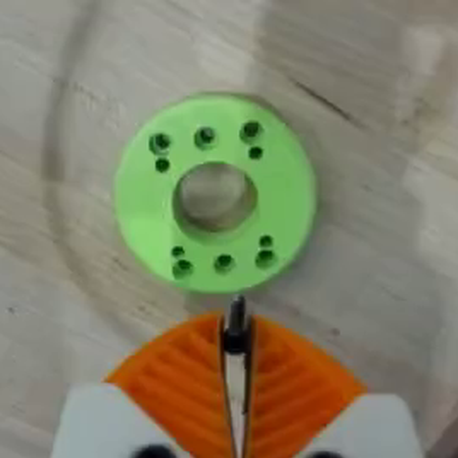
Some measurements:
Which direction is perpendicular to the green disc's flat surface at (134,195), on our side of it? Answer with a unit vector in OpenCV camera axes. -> x=0.00, y=0.33, z=-0.94
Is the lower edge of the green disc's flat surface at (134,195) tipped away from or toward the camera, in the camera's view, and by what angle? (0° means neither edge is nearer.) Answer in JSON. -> {"direction": "away", "degrees": 16}
